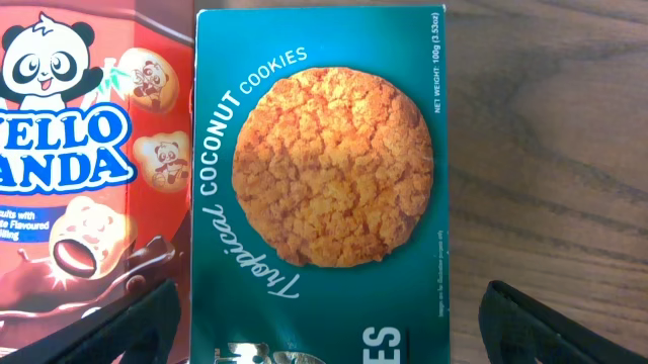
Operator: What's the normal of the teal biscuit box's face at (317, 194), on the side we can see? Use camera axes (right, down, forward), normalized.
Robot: (-0.06, -0.08, -1.00)
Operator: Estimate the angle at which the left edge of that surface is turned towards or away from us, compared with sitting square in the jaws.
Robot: Away from us by 3 degrees
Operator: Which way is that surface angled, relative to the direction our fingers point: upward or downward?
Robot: Upward
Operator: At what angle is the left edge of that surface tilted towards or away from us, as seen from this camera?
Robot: Away from us by 5 degrees
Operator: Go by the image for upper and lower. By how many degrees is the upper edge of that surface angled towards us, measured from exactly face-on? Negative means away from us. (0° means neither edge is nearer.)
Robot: -2
